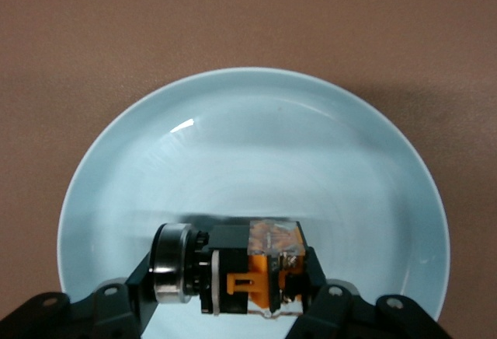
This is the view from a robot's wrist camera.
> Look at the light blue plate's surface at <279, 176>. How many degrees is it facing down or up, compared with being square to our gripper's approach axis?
Down by 5°
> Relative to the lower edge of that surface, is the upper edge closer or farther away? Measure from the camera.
Closer
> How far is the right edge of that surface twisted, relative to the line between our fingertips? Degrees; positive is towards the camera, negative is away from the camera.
2
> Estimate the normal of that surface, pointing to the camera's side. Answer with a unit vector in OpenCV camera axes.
[-0.05, 0.23, -0.97]
